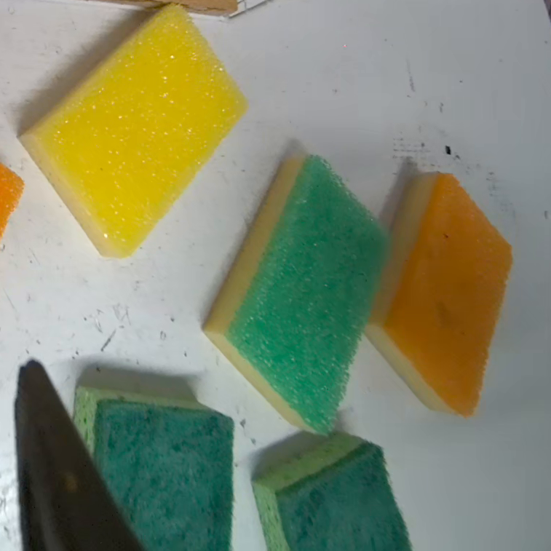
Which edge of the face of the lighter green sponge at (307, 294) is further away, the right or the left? right
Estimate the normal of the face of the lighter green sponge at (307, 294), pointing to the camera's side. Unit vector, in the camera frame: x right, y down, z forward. x=0.77, y=0.00, z=-0.63
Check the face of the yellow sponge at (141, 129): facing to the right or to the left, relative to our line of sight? right
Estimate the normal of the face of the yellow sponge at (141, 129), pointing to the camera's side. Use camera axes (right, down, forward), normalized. x=0.78, y=0.01, z=-0.63
